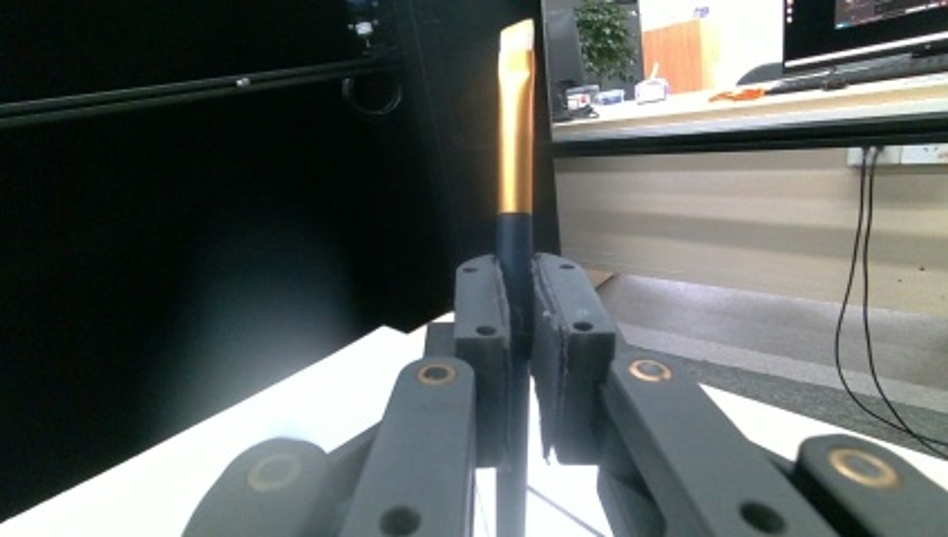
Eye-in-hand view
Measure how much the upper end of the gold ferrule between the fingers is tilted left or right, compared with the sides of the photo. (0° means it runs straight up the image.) right by 1°
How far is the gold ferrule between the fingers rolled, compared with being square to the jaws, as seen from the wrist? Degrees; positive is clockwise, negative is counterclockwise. 1
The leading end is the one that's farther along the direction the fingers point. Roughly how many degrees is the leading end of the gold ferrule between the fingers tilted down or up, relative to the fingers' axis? up by 73°
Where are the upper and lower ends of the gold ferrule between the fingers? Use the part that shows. [517, 50] and [514, 211]
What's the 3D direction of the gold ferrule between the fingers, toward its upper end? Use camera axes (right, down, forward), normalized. x=0.02, y=-1.00, z=-0.01
